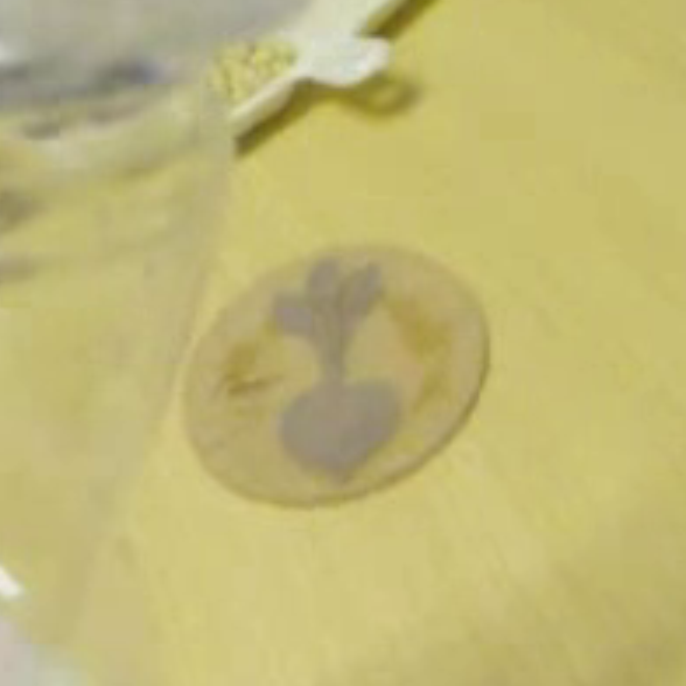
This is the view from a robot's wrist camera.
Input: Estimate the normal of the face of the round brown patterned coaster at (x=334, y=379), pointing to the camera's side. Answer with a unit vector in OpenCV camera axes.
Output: [-0.25, -0.64, -0.73]
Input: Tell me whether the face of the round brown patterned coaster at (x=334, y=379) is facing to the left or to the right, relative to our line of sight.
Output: to the left
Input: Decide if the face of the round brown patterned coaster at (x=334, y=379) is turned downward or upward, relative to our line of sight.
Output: upward
